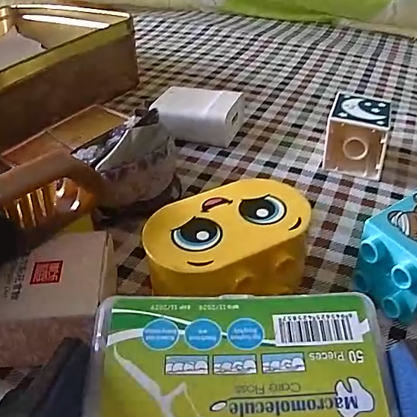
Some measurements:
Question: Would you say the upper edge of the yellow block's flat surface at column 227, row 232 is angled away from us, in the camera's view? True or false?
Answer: true

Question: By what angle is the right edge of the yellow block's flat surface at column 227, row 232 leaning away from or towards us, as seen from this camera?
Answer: towards by 1 degree

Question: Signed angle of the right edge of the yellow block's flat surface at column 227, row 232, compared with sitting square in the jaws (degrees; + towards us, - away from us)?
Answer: 0

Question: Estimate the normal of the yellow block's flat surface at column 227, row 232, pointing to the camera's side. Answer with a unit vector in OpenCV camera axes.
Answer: x=-0.04, y=-0.78, z=-0.63

